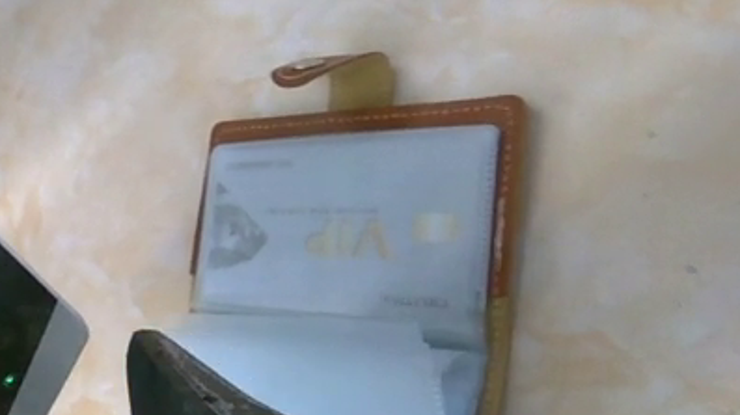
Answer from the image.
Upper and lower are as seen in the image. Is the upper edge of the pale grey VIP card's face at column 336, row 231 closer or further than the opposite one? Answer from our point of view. further
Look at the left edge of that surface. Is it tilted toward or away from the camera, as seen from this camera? away from the camera
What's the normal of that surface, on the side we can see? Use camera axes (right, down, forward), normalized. (-0.39, -0.23, -0.89)
